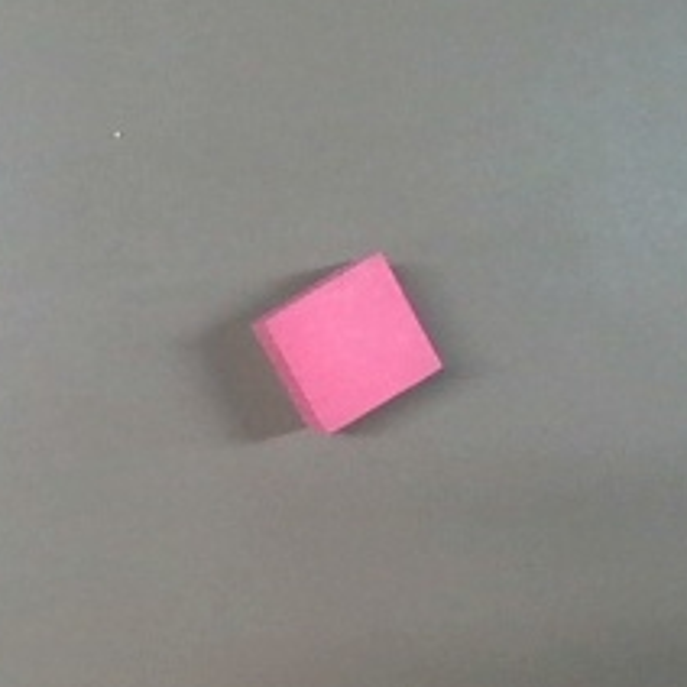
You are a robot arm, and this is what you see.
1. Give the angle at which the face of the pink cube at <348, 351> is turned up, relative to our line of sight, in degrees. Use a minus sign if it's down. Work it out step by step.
Normal (right, down, forward): [0.15, -0.01, -0.99]
Result: 0
